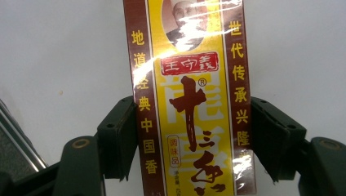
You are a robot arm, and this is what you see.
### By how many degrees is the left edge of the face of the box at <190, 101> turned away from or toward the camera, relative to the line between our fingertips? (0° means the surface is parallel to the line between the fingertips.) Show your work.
Normal (right, down, forward): x=-0.01, y=0.05, z=-1.00
Line between the fingertips: x=1.00, y=0.01, z=0.00
Result: away from the camera by 1 degree

